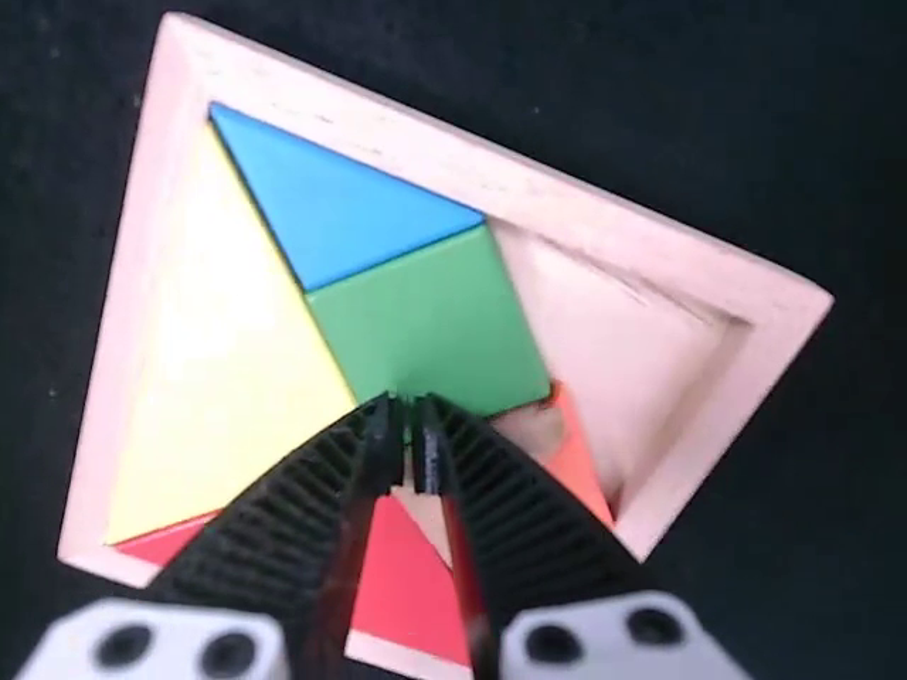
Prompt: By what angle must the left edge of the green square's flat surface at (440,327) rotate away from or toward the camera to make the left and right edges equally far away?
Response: Turn it 2 deg toward the camera

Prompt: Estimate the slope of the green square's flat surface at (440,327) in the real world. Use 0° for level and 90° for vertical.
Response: 1 deg

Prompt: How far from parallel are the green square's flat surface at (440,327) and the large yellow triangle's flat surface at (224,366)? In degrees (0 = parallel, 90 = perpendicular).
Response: 3 deg

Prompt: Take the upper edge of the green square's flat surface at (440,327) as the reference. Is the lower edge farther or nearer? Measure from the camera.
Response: Farther

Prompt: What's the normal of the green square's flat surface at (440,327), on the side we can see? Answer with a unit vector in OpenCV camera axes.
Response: x=-0.01, y=0.41, z=-0.91

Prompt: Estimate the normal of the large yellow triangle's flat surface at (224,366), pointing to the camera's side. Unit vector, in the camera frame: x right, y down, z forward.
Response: x=-0.01, y=0.37, z=-0.93

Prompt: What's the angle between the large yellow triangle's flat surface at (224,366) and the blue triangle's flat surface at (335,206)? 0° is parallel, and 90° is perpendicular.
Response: 1 deg

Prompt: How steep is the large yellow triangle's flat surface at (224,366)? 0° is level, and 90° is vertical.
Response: 2 deg

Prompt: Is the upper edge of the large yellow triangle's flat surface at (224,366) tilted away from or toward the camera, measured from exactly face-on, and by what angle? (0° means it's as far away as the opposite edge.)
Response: 25 deg toward the camera

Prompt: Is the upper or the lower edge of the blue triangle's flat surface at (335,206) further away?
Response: The lower edge

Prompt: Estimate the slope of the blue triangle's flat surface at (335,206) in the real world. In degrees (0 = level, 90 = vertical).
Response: 1 deg

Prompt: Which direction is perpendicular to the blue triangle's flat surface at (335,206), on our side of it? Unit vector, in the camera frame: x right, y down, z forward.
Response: x=-0.02, y=0.38, z=-0.93

